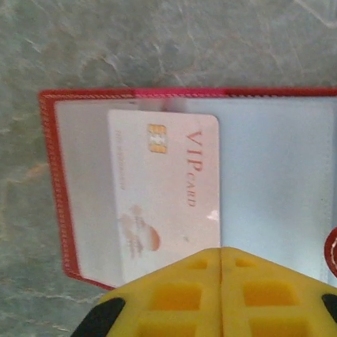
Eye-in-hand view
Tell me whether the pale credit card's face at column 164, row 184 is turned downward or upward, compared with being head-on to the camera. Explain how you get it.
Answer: Normal (right, down, forward): x=-0.55, y=0.27, z=-0.79
Result: Downward
